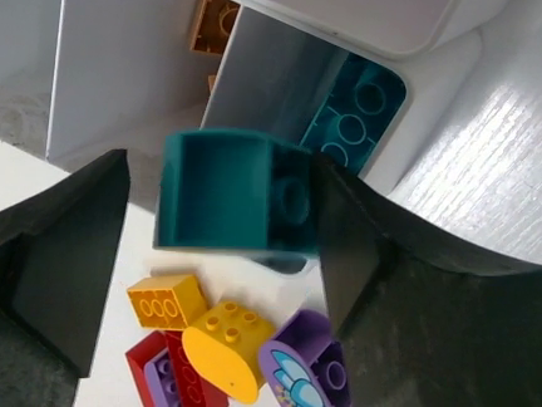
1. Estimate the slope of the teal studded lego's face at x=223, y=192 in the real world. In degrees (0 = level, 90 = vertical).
42°
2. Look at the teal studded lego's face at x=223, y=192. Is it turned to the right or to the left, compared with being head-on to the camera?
left
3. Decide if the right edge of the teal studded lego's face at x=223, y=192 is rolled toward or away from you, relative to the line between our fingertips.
toward
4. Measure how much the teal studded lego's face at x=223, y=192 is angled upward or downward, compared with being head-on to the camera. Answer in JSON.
{"direction": "up", "degrees": 7}
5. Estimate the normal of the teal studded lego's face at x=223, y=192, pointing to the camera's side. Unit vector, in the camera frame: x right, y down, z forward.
[-0.16, -0.09, -0.98]
